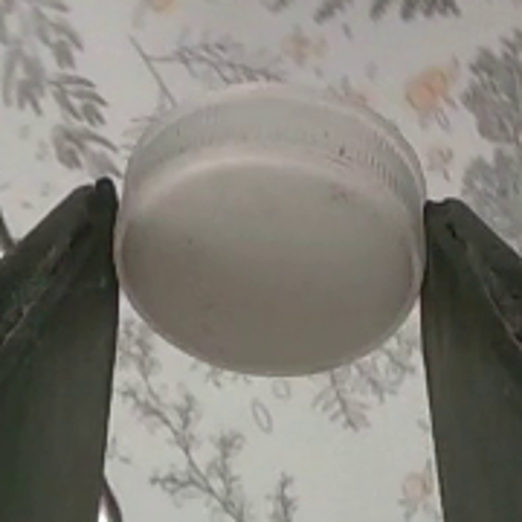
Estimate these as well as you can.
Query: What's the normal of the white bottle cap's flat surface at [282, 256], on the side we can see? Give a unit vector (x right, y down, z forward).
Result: x=-0.06, y=0.62, z=-0.78
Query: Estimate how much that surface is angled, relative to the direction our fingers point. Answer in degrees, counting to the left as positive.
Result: 3
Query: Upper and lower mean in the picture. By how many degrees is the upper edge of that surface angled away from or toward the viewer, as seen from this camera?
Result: 38 degrees toward the viewer
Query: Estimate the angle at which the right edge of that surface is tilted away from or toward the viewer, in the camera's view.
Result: 4 degrees toward the viewer
